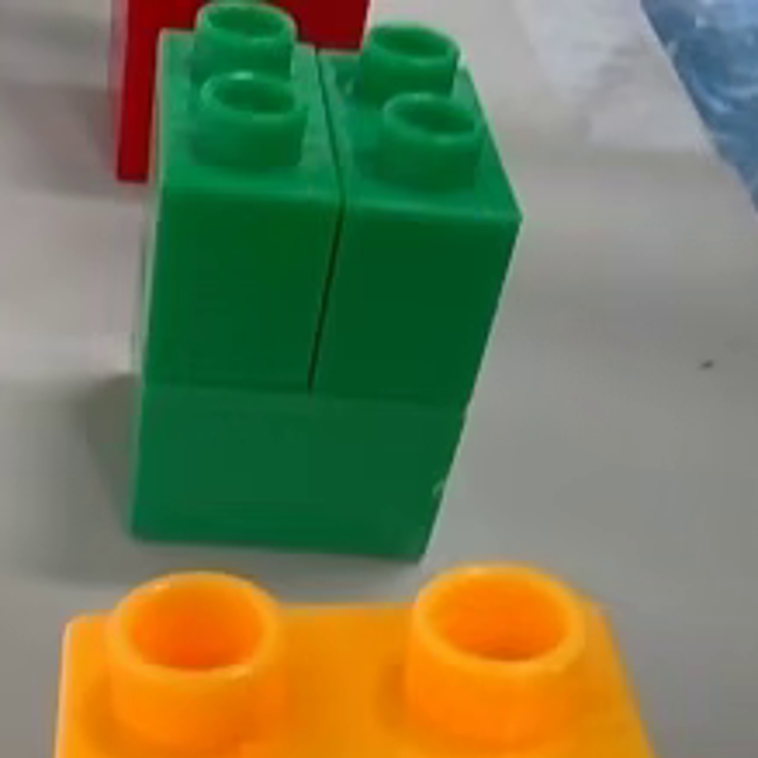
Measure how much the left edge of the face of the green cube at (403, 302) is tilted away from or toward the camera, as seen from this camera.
8° toward the camera
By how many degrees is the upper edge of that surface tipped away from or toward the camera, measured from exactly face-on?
28° toward the camera
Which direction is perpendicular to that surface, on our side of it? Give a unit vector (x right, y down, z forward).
(0.11, 0.51, -0.85)
